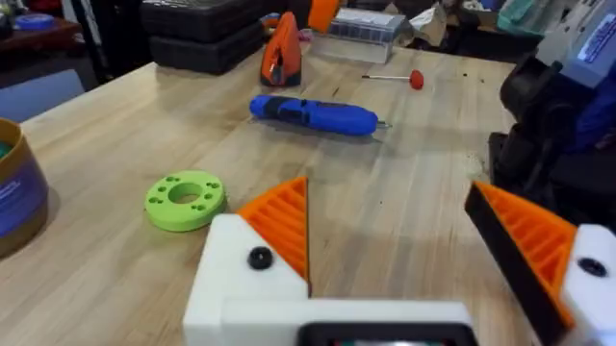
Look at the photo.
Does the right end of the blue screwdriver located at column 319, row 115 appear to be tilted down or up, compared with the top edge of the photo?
Down.
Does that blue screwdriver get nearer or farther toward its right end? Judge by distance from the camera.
Nearer.
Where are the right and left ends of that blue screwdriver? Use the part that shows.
column 389, row 126 and column 250, row 105
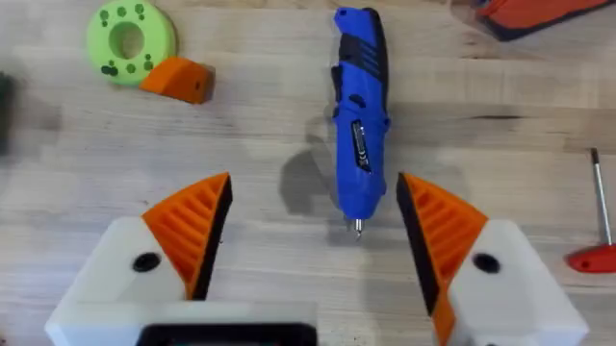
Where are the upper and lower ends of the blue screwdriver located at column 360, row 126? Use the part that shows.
column 361, row 6 and column 359, row 237
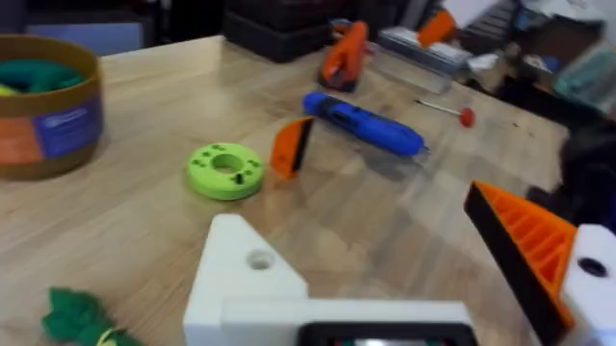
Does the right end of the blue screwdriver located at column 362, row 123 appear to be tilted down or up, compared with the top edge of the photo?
Down.
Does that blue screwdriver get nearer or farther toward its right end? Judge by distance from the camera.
Nearer.
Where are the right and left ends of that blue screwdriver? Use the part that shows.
column 422, row 149 and column 304, row 97
